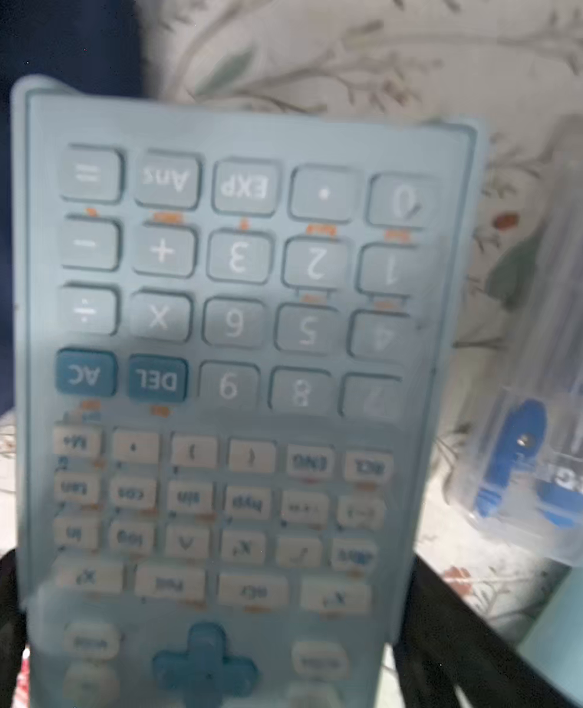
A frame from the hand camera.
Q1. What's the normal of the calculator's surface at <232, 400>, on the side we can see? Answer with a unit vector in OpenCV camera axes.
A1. (0.17, 0.19, -0.97)

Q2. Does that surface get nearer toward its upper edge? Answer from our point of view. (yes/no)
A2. yes

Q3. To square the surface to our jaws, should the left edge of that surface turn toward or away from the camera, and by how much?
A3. turn it 1° toward the camera

